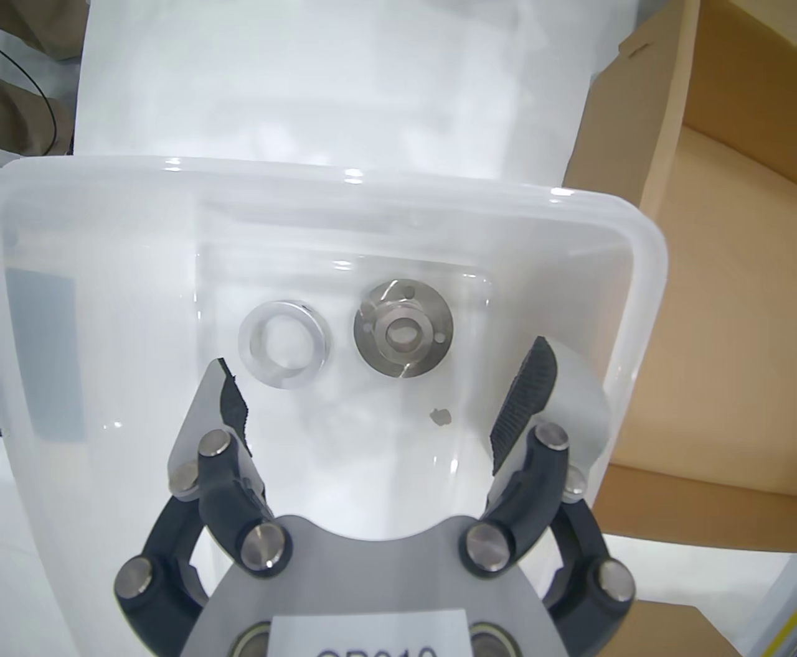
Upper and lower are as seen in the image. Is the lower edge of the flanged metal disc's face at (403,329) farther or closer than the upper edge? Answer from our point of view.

Farther

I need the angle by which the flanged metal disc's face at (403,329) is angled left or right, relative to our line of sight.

Right by 2°

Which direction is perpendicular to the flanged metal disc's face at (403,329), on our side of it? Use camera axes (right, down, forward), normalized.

(0.02, 0.19, -0.98)

